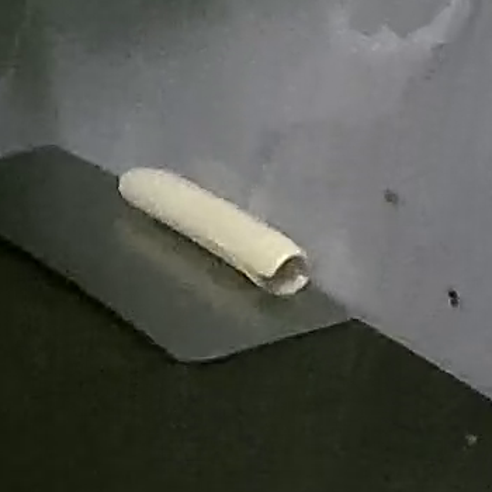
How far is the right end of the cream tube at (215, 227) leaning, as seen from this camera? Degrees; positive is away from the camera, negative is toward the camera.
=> -34
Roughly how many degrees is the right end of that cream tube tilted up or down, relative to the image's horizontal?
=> 31 deg down
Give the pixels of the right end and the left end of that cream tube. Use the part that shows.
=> (307, 284) and (122, 173)
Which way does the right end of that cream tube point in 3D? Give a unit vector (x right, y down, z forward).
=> x=0.72, y=0.45, z=-0.53
